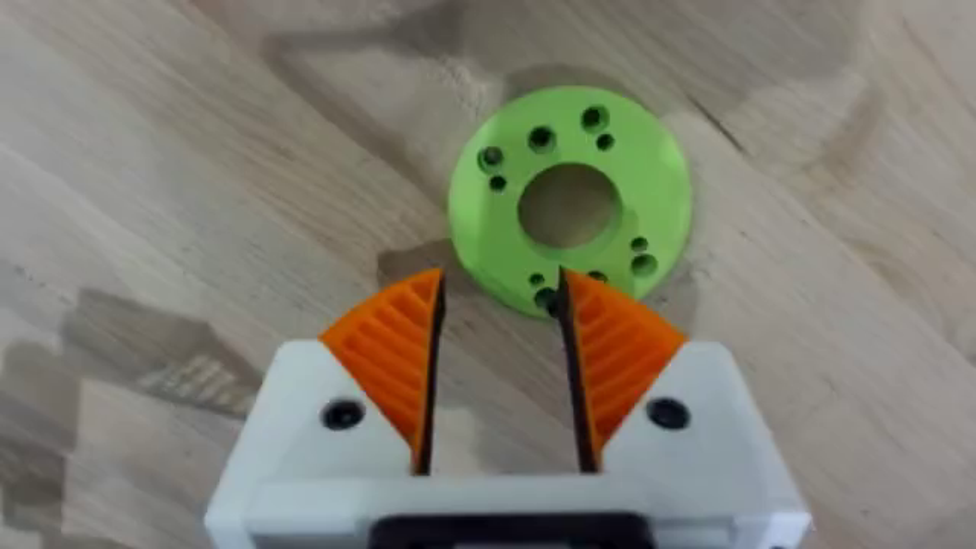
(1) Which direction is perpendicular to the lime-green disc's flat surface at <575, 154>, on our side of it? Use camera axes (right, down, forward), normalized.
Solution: (-0.05, 0.38, -0.93)
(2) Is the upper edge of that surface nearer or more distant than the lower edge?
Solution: nearer
